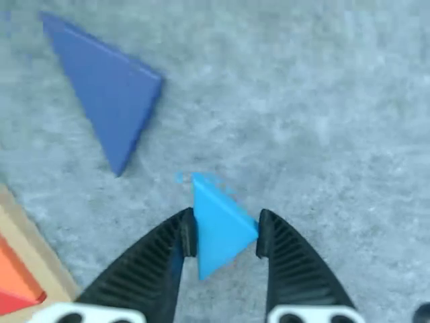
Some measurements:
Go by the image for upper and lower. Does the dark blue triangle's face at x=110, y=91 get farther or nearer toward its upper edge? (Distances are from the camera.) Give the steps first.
Normal (right, down, forward): [-0.06, 0.37, -0.93]
Result: nearer
